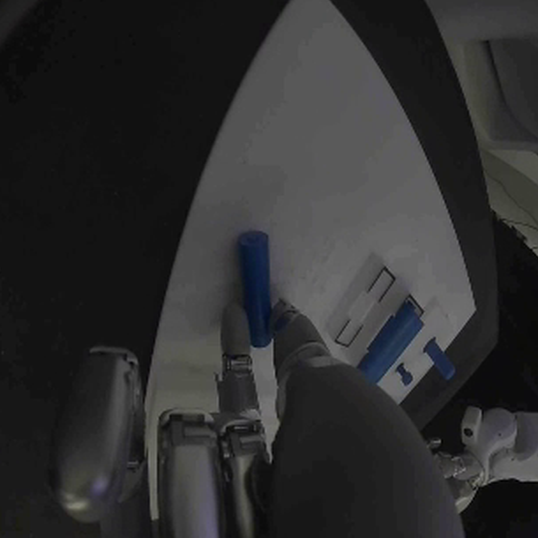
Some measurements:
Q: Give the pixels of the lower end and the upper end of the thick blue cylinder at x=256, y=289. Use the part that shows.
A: x=261, y=347 and x=252, y=231
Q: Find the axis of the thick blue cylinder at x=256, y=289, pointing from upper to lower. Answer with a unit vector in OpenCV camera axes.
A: [0.04, 0.83, 0.56]
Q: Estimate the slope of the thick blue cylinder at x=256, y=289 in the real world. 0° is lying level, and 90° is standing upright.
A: 3°
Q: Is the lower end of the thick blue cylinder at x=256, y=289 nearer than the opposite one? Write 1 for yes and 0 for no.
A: 0
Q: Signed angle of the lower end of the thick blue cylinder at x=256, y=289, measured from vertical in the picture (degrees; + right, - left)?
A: 4
